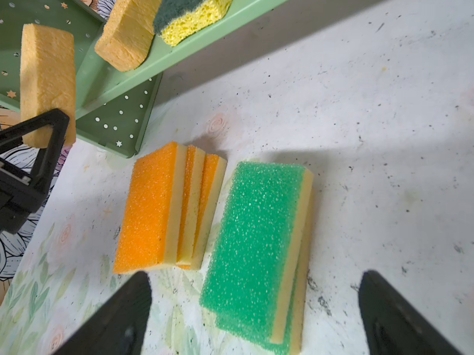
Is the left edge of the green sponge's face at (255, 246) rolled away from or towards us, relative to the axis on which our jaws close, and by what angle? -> 34° away
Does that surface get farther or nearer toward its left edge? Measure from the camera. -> Farther
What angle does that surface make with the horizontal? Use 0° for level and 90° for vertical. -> 1°
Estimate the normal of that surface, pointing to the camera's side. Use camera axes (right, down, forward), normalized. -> x=-0.61, y=-0.33, z=-0.72
